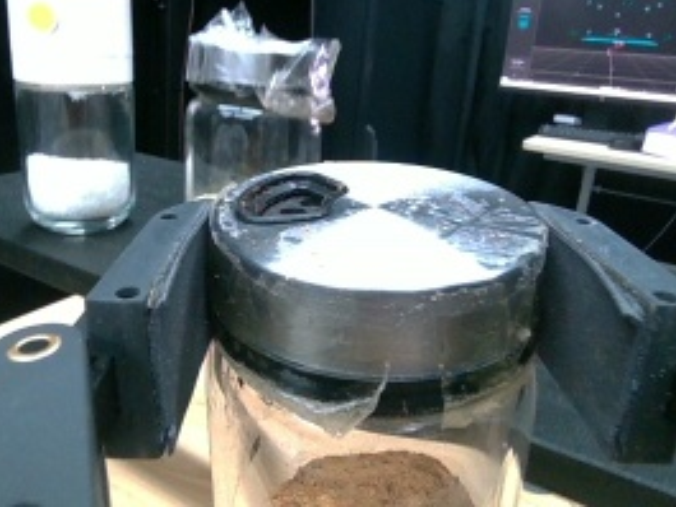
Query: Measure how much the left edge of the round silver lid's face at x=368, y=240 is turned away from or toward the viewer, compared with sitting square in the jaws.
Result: 1 deg toward.
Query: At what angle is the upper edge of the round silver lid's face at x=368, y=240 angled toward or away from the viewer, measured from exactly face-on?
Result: 63 deg away.
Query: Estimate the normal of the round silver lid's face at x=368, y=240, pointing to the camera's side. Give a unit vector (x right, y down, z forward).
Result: [0.04, -0.88, -0.47]
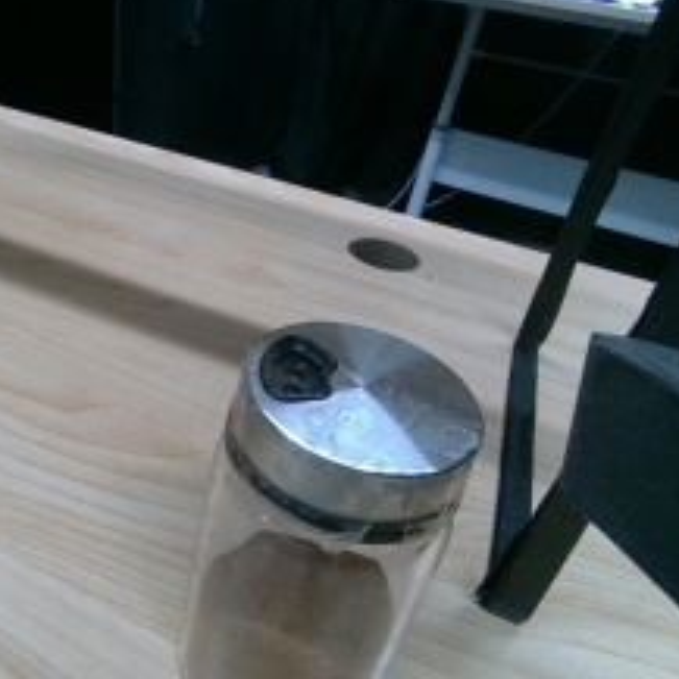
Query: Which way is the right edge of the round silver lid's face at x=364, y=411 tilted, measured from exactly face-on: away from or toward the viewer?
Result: Away.
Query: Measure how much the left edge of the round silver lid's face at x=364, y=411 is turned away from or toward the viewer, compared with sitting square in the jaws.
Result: 5 deg toward.
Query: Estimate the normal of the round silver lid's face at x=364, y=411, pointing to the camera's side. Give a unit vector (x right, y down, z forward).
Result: [0.23, -0.80, -0.55]
